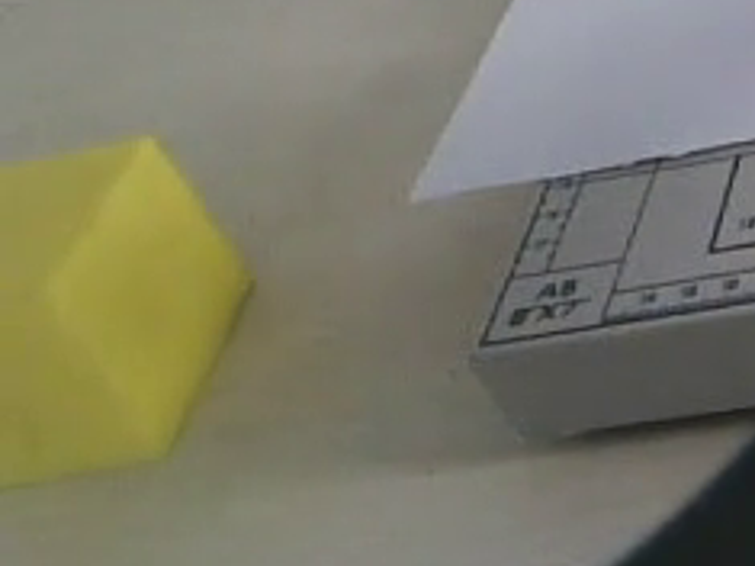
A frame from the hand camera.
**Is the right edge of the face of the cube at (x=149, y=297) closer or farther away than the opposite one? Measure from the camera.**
farther away

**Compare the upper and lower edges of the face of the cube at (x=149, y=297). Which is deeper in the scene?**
upper

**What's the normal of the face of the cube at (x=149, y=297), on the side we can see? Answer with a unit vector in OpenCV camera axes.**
[0.84, -0.13, -0.53]

